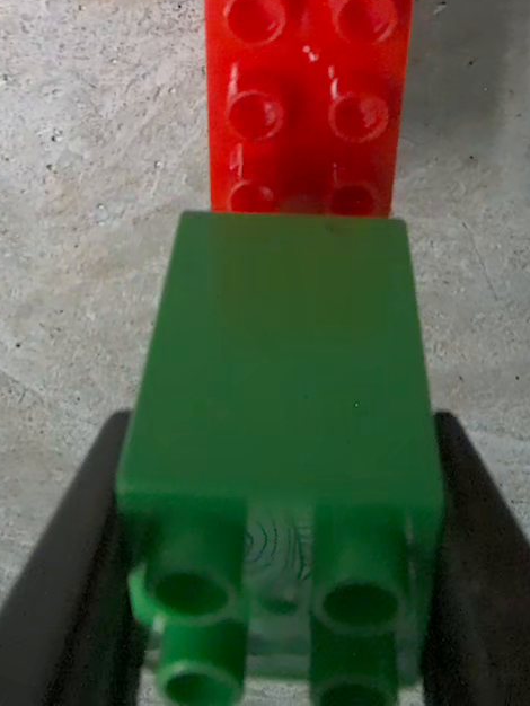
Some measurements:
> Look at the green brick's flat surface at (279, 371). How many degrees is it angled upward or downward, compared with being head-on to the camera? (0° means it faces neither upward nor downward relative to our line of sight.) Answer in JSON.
{"direction": "up", "degrees": 38}
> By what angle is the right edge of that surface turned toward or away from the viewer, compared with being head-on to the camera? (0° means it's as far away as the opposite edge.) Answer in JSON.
{"direction": "away", "degrees": 3}
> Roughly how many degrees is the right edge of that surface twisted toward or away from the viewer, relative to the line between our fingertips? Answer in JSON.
{"direction": "away", "degrees": 1}
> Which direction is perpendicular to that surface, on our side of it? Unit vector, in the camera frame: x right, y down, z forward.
[0.03, -0.63, -0.78]
